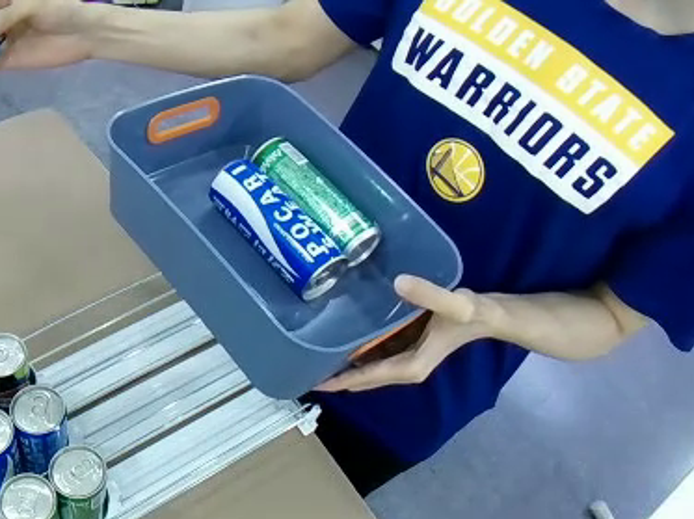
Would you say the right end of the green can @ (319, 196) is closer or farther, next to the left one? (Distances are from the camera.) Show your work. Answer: Ends: right (373, 251); left (263, 144)
Axis, left to right (right, down, forward): [0.67, 0.70, -0.25]
Result: Closer.
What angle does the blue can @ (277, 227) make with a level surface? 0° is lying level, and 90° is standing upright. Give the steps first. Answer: Ends: left (218, 173); right (335, 283)
Axis, right to left (right, down, forward): [-0.69, -0.67, 0.28]
Up: [0.33, -0.64, -0.70]
Result: 0 degrees.
